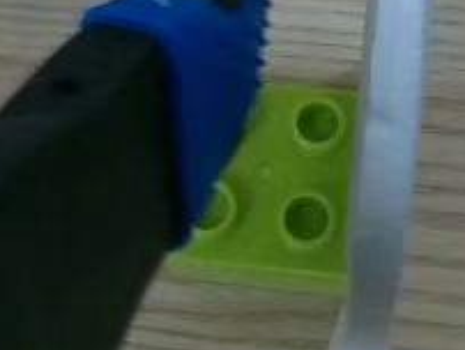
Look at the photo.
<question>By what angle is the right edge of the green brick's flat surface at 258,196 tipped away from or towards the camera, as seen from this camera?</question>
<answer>towards by 6 degrees</answer>
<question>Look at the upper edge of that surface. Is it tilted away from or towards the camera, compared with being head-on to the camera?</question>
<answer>away</answer>
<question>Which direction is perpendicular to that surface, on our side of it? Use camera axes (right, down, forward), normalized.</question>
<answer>(-0.13, -0.20, -0.97)</answer>
